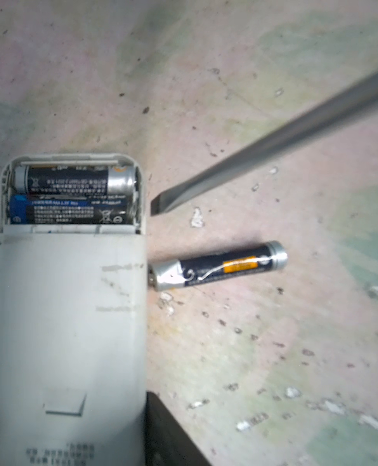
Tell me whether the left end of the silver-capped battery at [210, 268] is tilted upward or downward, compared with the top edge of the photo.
down
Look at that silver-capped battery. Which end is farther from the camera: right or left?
right
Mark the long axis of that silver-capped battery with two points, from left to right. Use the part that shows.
[148, 280] and [287, 253]
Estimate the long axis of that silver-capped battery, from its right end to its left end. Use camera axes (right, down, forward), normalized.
x=-0.92, y=0.20, z=-0.33
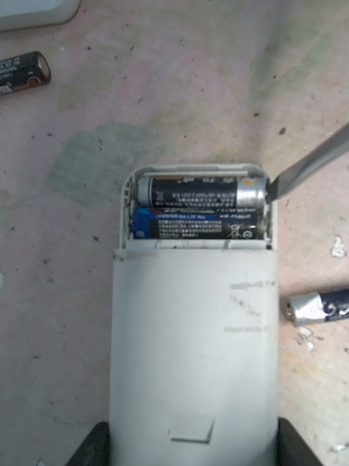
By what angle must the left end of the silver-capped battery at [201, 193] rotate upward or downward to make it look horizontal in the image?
turn it down by 1 deg
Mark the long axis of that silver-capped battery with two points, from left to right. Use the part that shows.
[136, 192] and [266, 194]
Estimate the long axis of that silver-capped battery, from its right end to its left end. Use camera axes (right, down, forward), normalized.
x=-0.99, y=-0.03, z=0.16
